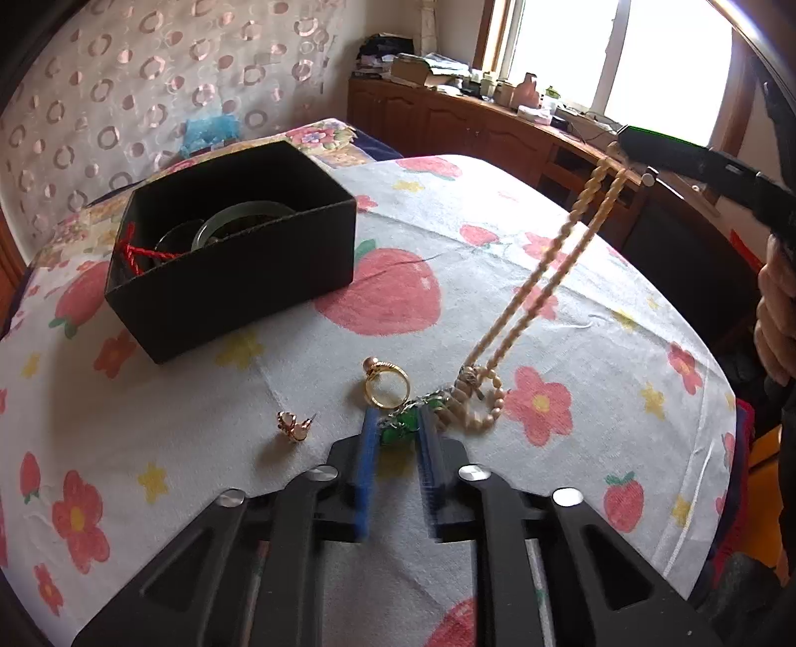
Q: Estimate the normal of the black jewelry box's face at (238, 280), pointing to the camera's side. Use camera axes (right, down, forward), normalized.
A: x=0.55, y=0.69, z=-0.46
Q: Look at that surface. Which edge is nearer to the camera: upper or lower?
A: The upper edge.
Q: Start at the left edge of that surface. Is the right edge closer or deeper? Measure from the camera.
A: Deeper.
